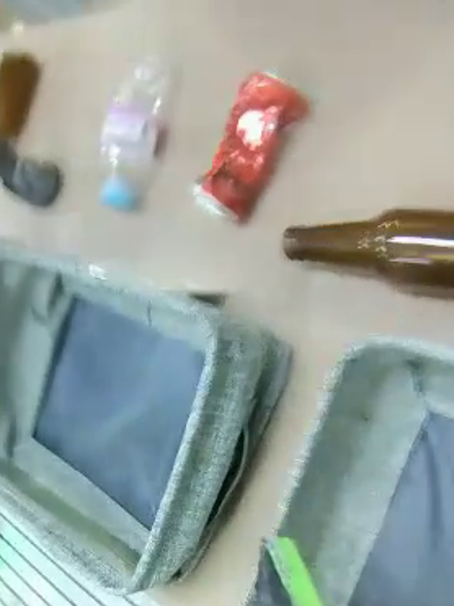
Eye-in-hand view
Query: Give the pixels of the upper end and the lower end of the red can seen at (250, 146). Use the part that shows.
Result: (279, 78) and (221, 213)
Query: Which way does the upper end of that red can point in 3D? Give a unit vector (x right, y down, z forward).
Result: x=0.42, y=-0.90, z=-0.08
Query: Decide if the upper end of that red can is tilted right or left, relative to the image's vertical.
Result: right
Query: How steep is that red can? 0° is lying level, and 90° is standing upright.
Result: 4°
